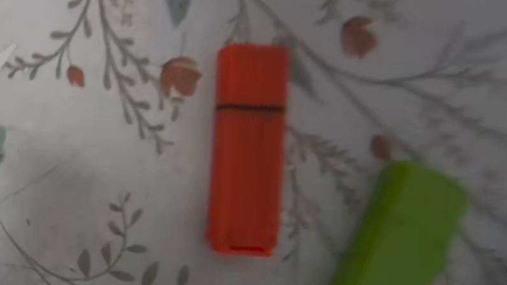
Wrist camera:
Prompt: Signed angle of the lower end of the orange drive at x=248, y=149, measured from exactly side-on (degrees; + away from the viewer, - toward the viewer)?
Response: -1

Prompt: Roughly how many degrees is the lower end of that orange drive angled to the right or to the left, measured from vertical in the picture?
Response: 2 degrees left

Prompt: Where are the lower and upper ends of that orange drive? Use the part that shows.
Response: x=244, y=256 and x=252, y=41

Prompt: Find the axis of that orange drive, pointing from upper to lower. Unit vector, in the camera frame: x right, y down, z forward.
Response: x=-0.03, y=1.00, z=-0.03

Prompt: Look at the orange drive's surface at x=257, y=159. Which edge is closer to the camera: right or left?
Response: left

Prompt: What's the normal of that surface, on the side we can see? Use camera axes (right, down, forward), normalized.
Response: x=0.57, y=-0.01, z=-0.82

